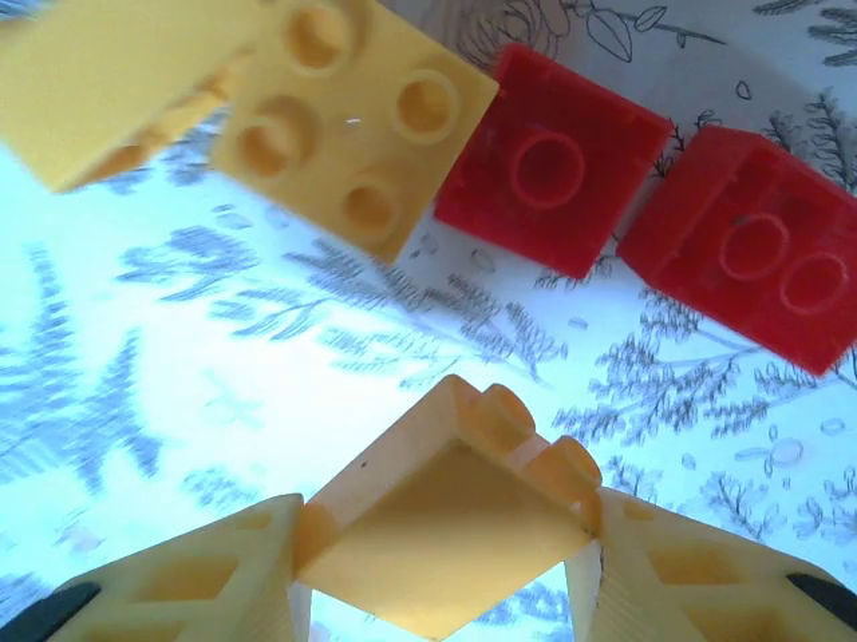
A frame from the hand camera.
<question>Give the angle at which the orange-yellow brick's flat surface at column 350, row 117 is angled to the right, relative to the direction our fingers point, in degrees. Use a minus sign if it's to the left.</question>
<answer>1</answer>
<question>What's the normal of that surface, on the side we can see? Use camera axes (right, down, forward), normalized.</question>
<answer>x=0.02, y=0.41, z=-0.91</answer>
